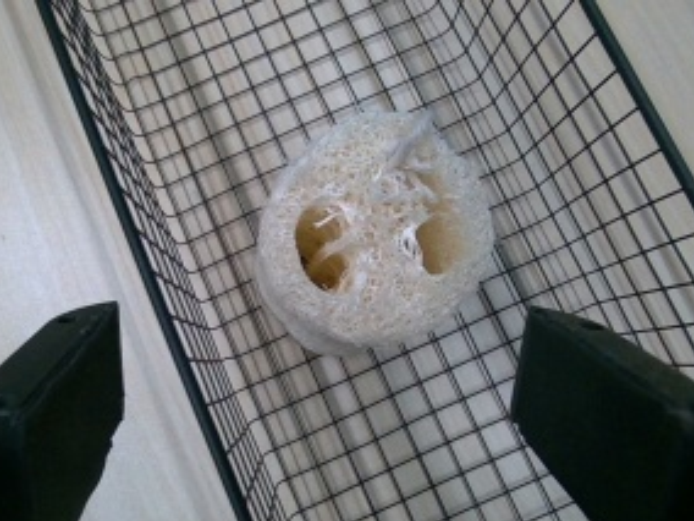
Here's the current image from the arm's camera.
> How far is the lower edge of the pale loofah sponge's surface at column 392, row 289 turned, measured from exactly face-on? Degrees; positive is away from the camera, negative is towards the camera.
6
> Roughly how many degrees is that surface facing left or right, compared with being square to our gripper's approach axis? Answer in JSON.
{"direction": "left", "degrees": 1}
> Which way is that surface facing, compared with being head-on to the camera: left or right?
Right.
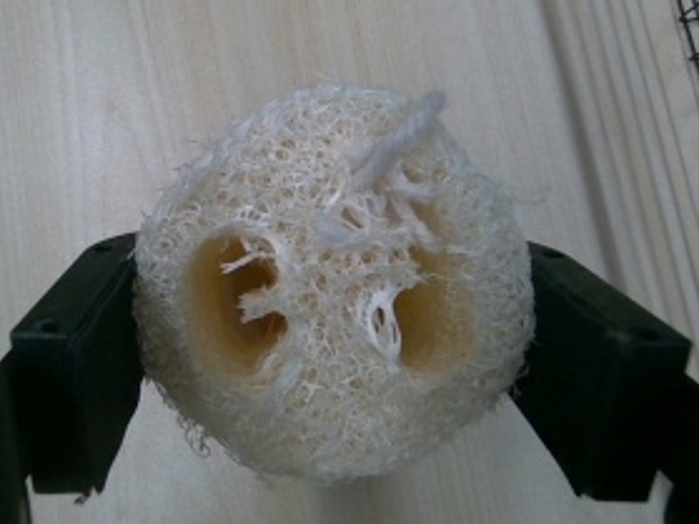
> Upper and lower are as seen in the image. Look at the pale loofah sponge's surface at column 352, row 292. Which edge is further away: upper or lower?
Lower.
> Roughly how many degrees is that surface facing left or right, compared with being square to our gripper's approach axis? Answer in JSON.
{"direction": "left", "degrees": 10}
